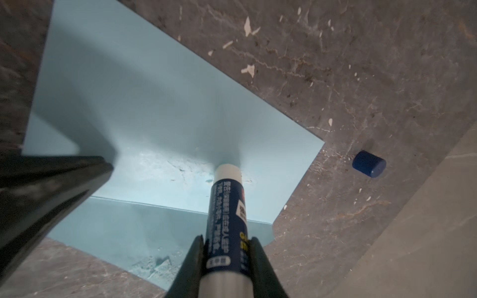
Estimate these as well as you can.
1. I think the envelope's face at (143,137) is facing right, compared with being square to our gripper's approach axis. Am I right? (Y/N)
Y
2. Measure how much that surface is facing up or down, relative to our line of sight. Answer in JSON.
{"direction": "down", "degrees": 21}
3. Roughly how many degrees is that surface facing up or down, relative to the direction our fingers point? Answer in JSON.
{"direction": "up", "degrees": 1}
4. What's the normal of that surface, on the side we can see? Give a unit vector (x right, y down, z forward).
x=0.41, y=0.41, z=-0.81
